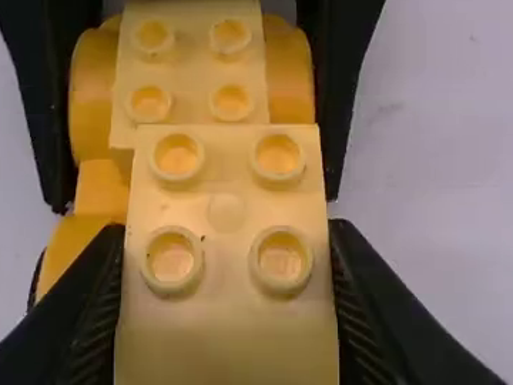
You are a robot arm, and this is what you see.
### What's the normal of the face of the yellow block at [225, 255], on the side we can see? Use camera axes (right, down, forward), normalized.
(0.05, -0.38, -0.93)

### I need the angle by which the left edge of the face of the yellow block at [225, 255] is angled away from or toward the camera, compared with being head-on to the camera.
0 deg

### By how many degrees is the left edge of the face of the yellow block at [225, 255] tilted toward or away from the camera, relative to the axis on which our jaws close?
toward by 2 deg

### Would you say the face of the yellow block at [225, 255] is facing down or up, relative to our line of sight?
up

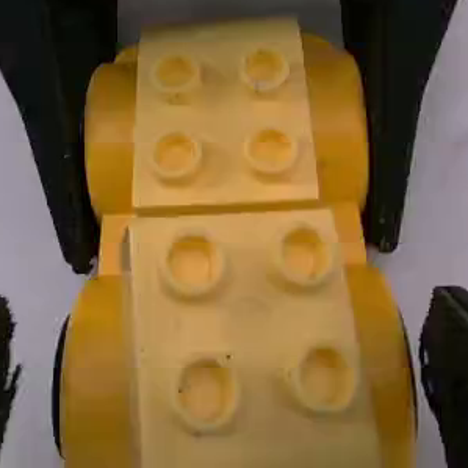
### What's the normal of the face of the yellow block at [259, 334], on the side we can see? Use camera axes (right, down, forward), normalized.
(0.00, -0.26, -0.97)

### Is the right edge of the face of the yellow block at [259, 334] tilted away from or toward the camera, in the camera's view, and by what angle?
away by 2 deg

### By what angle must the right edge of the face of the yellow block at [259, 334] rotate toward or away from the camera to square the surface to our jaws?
turn it away from the camera by 1 deg

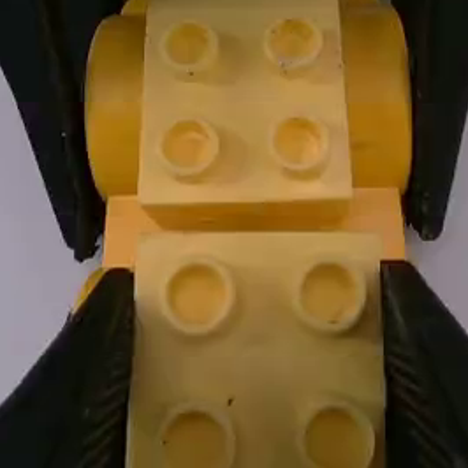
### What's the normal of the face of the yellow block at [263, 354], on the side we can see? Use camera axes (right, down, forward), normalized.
(-0.04, -0.08, -1.00)

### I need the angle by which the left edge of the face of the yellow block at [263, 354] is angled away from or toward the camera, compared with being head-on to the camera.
0 deg

